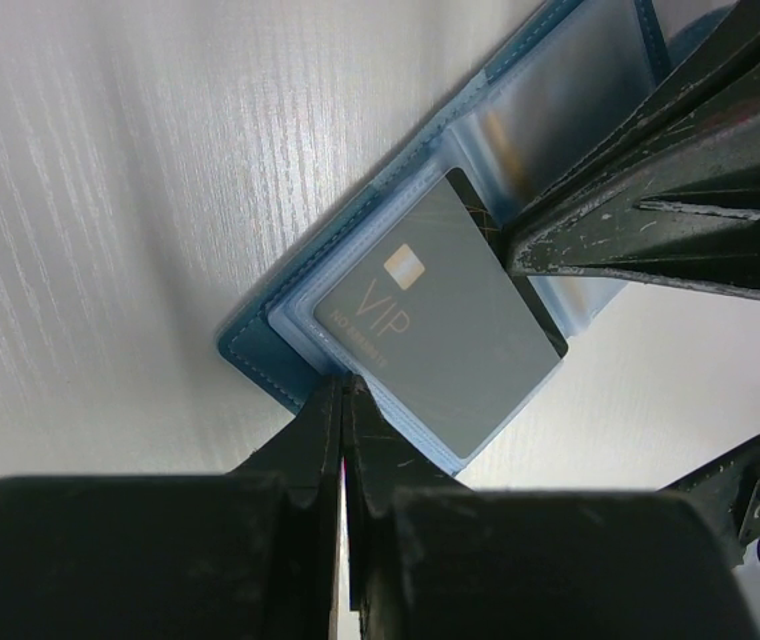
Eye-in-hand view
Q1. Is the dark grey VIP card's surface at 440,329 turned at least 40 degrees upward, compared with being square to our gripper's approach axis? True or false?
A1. false

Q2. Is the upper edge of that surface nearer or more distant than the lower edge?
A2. nearer

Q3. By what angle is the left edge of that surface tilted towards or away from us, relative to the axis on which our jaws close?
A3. towards us by 23 degrees

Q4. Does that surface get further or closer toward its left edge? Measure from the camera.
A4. closer

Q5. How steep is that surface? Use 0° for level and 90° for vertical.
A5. 5 degrees

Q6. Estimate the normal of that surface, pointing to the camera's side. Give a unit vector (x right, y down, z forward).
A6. x=0.44, y=0.34, z=-0.83

